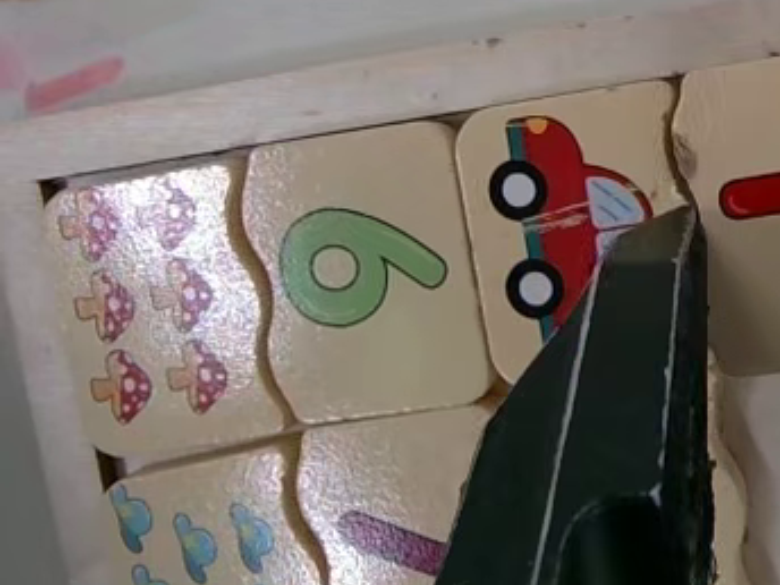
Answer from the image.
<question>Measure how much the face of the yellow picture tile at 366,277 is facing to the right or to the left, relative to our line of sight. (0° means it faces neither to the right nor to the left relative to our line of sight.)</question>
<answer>To the left by 26°</answer>
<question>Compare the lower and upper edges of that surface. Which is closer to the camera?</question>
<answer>The upper edge</answer>
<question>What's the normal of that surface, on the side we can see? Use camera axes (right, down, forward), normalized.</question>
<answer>[-0.41, 0.20, -0.89]</answer>
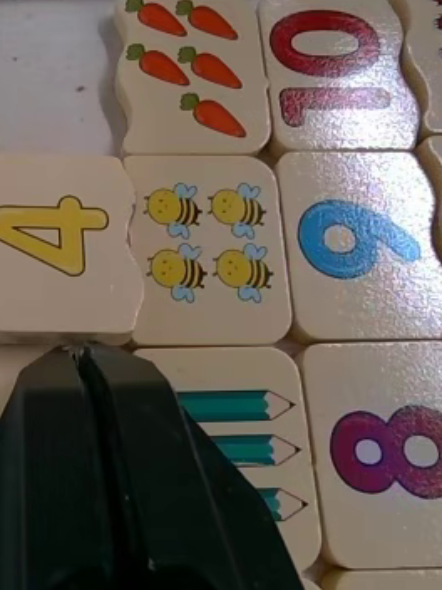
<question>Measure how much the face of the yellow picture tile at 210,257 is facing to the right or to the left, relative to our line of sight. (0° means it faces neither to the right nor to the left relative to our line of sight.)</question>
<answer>To the right by 14°</answer>
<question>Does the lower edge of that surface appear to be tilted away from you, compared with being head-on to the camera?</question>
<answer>No</answer>
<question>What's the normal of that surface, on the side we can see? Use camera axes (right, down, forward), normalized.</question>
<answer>[0.25, -0.32, -0.92]</answer>
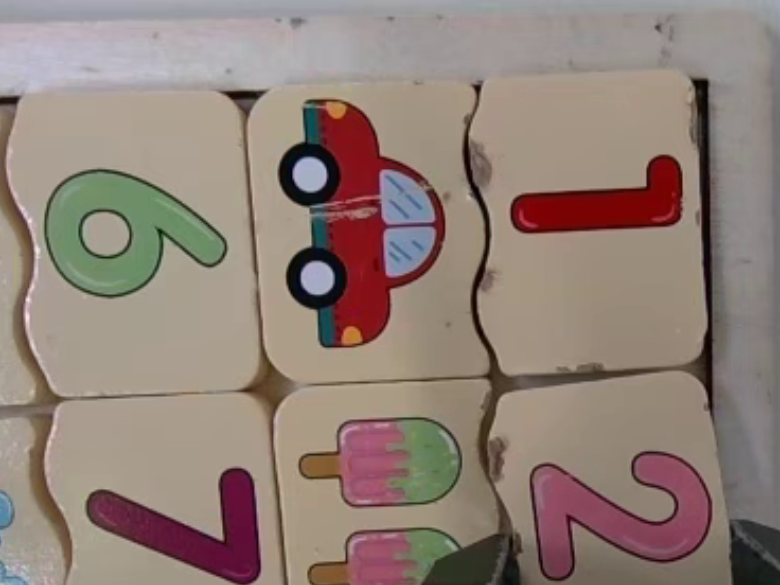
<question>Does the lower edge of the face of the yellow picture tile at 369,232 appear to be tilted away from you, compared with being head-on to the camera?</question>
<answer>No</answer>
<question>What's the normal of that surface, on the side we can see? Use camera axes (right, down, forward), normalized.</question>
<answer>[-0.12, -0.08, -0.99]</answer>
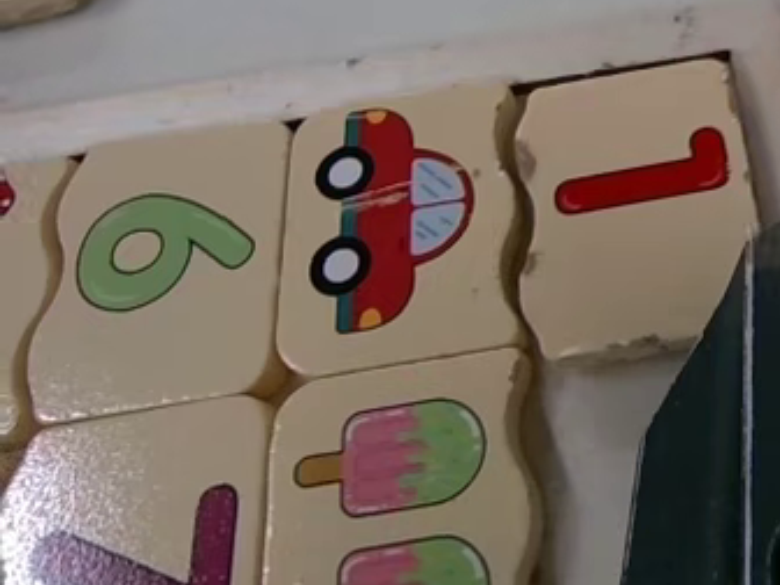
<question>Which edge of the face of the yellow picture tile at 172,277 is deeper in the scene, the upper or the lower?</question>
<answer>The upper edge</answer>
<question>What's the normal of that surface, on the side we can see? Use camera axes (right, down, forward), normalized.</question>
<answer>[-0.38, -0.33, -0.86]</answer>
